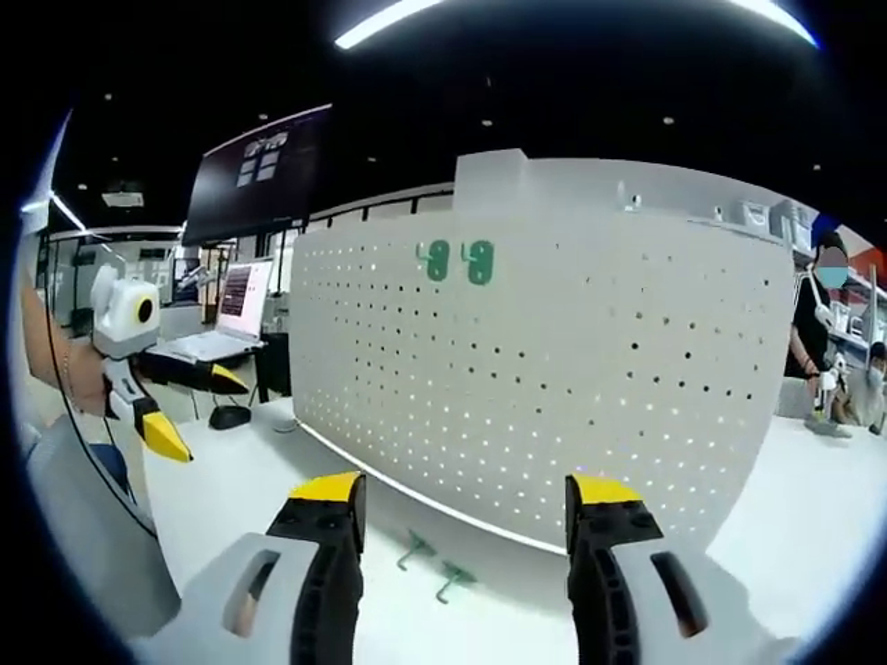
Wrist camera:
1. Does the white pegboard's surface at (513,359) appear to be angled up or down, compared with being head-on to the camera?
Down
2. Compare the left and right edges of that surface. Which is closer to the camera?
Right
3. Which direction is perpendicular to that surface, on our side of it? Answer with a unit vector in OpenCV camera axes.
x=-0.55, y=0.08, z=-0.83
